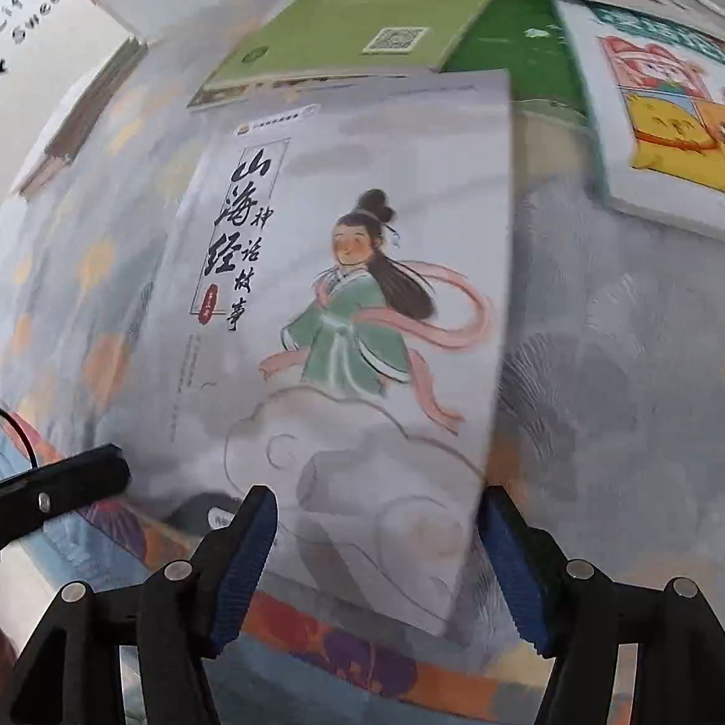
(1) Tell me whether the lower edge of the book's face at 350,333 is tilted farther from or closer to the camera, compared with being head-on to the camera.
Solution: closer
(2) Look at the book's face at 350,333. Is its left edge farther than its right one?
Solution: yes
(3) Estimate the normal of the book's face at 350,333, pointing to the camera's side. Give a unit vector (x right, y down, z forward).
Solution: (-0.34, -0.19, -0.92)
